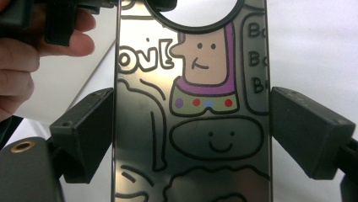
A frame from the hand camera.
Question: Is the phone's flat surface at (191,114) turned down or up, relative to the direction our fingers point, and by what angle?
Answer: Up by 25°.

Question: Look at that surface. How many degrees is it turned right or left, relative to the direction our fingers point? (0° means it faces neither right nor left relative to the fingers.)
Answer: Right by 1°.

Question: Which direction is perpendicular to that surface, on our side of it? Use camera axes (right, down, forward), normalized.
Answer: (0.03, -0.13, -0.99)

